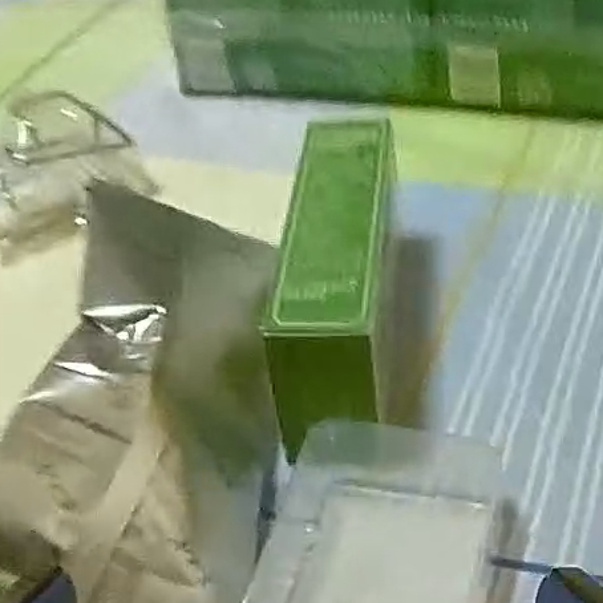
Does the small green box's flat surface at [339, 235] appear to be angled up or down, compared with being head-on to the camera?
up
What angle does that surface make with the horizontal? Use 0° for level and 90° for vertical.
1°
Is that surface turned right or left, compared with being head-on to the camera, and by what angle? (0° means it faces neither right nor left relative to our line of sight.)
left by 8°
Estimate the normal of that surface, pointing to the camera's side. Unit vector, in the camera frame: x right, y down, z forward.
x=-0.11, y=-0.76, z=-0.64
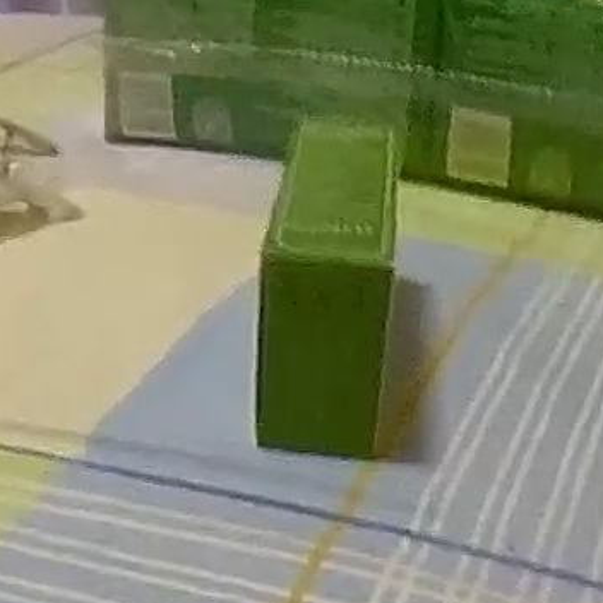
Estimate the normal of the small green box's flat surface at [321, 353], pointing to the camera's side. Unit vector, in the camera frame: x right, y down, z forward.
x=-0.08, y=0.40, z=-0.91
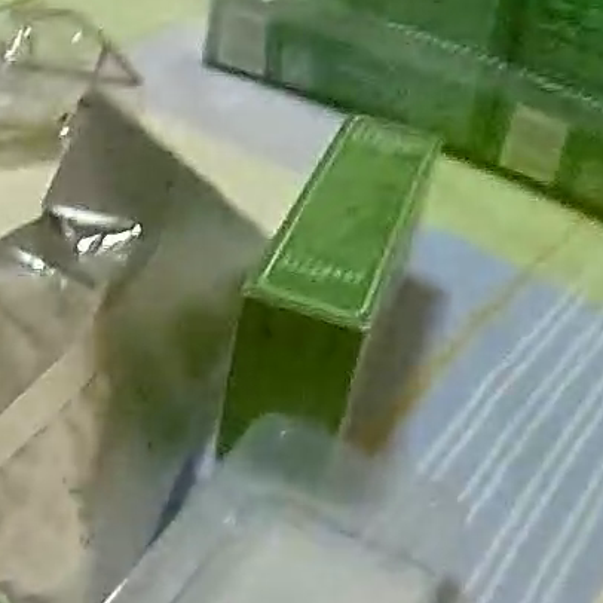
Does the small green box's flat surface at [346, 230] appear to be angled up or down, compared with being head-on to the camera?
up
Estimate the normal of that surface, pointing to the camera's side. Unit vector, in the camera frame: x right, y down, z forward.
x=0.18, y=-0.80, z=-0.57
